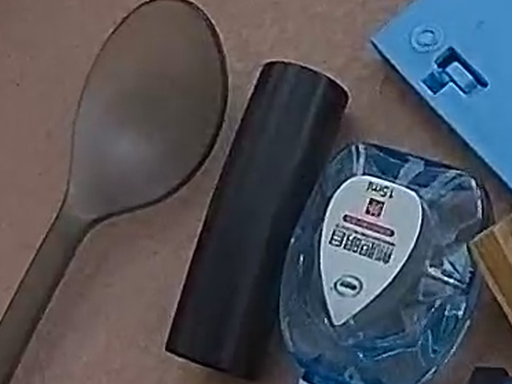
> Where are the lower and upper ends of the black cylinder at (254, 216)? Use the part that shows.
(213, 369) and (302, 64)
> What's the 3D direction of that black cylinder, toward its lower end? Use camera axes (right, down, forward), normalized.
x=-0.30, y=0.94, z=-0.17
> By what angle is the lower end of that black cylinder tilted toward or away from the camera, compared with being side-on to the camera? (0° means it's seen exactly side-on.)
toward by 8 degrees
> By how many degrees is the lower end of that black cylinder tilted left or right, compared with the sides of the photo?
left by 16 degrees
